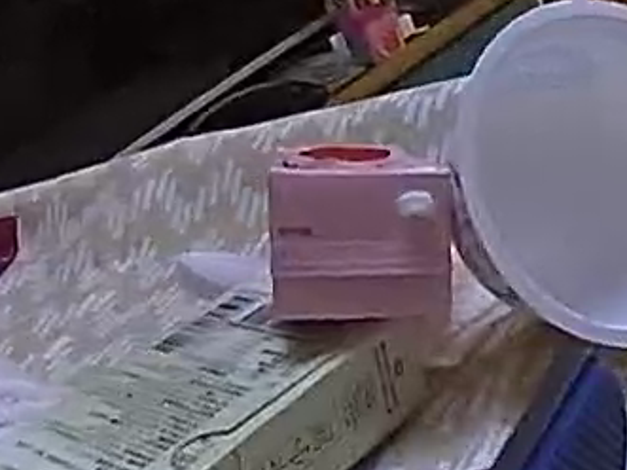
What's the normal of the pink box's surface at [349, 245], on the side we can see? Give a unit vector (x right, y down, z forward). [-0.37, 0.05, -0.93]
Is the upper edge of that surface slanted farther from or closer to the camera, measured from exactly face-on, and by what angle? 3° closer
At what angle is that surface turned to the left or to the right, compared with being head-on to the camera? 20° left
